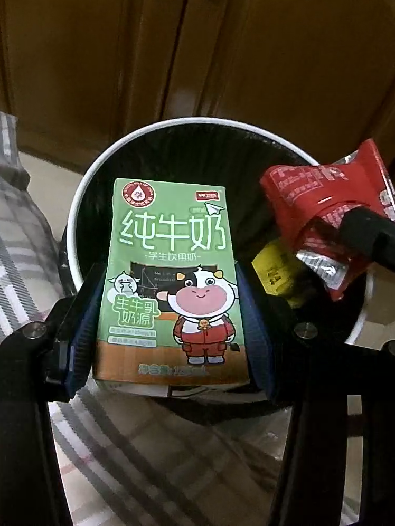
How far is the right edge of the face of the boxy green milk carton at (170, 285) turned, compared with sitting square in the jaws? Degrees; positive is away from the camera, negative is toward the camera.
4
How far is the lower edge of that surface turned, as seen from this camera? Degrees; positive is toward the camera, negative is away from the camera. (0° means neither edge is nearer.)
26
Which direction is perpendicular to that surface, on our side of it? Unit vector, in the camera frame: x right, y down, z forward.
[0.15, -0.50, -0.85]
